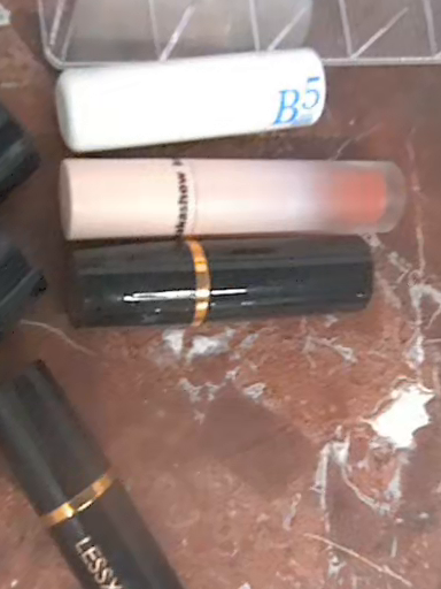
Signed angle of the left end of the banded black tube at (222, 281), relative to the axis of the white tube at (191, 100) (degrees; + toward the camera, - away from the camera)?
-1
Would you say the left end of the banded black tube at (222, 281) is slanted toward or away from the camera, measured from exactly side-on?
toward
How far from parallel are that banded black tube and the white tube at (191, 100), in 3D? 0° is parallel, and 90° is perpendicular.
6 degrees
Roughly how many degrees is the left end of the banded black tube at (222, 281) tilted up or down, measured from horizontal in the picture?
4 degrees down
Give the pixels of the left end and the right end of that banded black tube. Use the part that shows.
(70, 293) and (375, 269)
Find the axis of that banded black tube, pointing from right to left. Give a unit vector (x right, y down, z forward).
(-0.94, 0.07, -0.32)
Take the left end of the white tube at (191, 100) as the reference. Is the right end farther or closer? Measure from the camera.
farther
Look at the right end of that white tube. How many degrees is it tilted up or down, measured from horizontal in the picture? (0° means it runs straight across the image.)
7 degrees up
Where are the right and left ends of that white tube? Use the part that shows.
(325, 84) and (58, 117)
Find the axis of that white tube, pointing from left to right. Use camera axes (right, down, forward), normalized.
(0.93, -0.18, 0.33)
